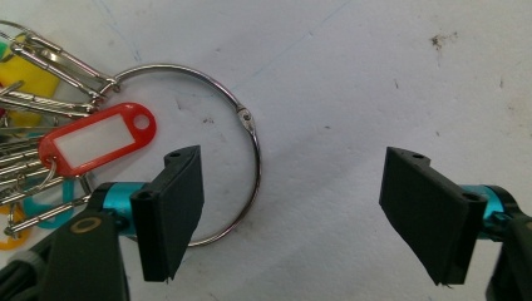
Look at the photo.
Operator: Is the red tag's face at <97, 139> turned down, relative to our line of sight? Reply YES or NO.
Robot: YES
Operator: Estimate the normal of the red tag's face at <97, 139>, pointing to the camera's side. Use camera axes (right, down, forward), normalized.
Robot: x=0.36, y=0.18, z=-0.91
